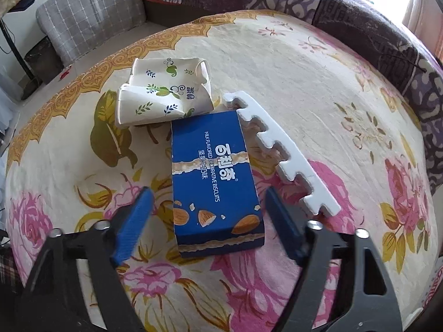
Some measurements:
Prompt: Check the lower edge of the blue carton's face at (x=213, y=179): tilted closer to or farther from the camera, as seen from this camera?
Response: Closer.

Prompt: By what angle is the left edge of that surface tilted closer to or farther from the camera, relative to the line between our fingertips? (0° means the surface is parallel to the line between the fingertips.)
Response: Farther by 4 degrees.

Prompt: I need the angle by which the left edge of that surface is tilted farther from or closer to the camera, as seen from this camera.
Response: Farther by 3 degrees.

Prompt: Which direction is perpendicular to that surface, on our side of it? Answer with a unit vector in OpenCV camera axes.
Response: [-0.01, -0.41, -0.91]

